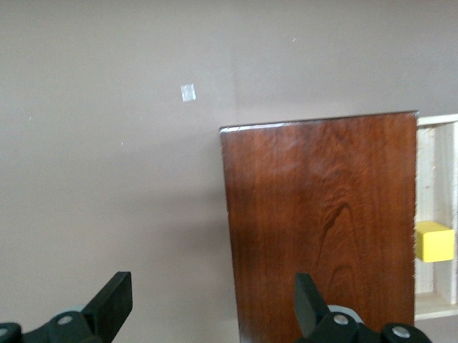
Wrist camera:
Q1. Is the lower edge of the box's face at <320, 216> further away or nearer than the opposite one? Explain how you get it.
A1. Normal (right, down, forward): (0.02, 0.14, -0.99)
Result: further away

